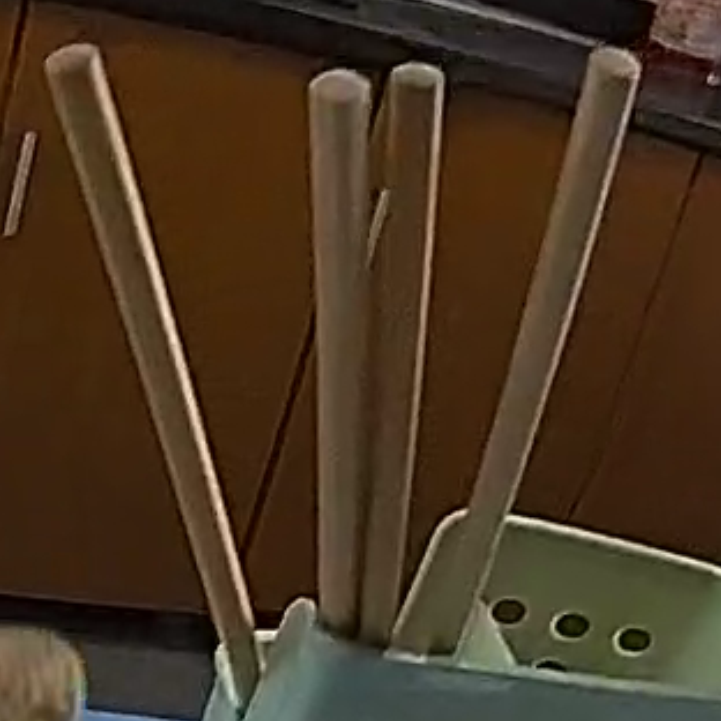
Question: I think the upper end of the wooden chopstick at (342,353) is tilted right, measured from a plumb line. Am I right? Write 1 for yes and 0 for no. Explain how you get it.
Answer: Ends: upper (338,70); lower (337,636)
Axis, lower to upper (right, down, forward): (0.02, -0.73, -0.69)
Up: (0.31, -0.90, -0.30)
Result: 0

